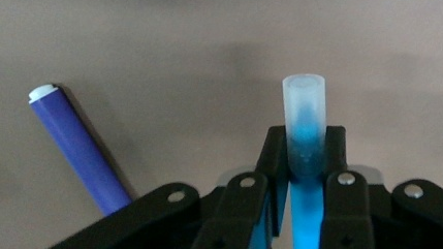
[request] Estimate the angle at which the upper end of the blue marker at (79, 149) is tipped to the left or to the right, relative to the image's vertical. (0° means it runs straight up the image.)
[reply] 33 degrees left
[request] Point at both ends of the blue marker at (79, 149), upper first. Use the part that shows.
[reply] (39, 87) and (118, 211)
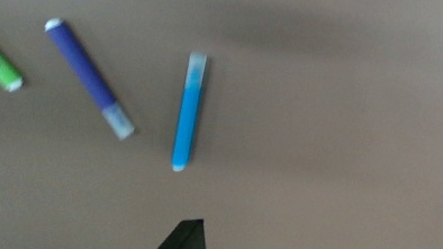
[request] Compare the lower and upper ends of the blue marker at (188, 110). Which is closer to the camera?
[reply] upper
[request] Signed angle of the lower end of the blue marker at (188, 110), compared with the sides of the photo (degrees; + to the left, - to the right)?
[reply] 10
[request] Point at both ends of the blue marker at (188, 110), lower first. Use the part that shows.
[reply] (178, 170) and (198, 53)
